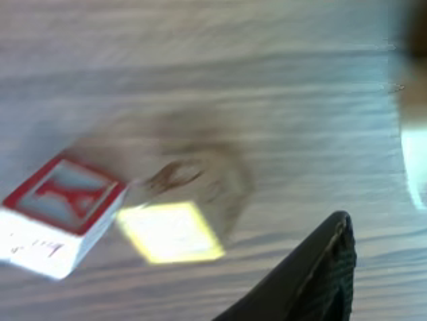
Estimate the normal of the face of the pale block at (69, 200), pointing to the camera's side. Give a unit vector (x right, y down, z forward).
(0.33, -0.58, -0.74)

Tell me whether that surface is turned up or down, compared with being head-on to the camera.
up

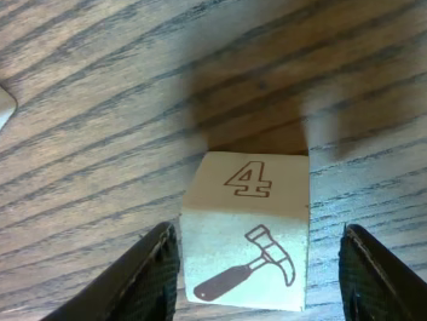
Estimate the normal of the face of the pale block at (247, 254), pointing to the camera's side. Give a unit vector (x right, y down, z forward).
(-0.19, 0.29, -0.94)

